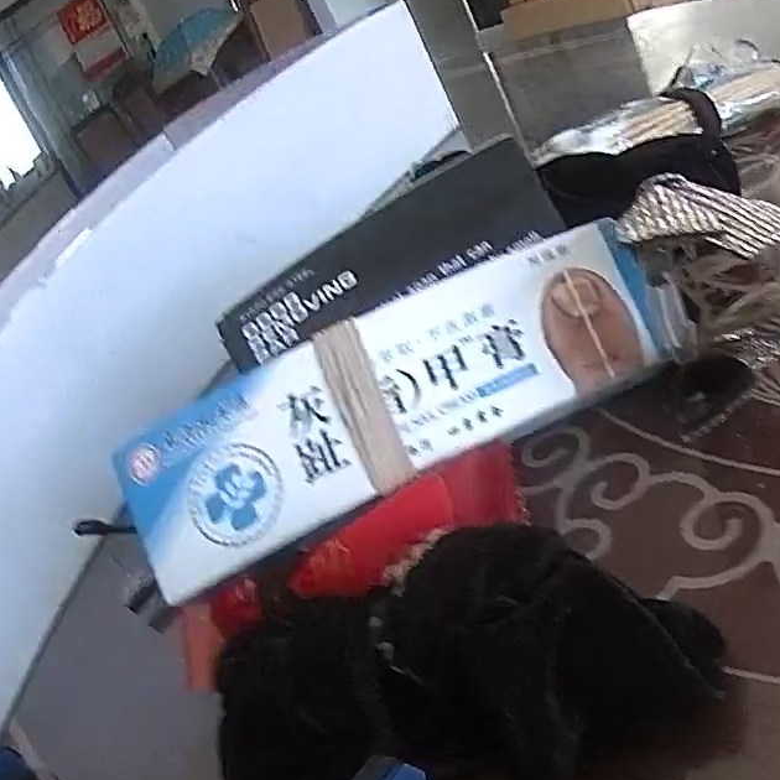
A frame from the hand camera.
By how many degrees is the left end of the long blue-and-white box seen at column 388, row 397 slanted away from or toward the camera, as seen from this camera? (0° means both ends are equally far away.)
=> 1° toward
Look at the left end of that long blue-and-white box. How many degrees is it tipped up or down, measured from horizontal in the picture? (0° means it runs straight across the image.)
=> 27° down
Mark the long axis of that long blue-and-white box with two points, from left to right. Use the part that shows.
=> column 135, row 544 and column 658, row 276
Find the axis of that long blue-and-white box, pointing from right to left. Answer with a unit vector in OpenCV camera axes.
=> x=-0.90, y=0.43, z=-0.01
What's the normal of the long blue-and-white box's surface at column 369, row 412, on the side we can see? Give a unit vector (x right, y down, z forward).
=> x=-0.10, y=-0.23, z=-0.97
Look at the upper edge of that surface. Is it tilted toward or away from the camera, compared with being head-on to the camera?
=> away
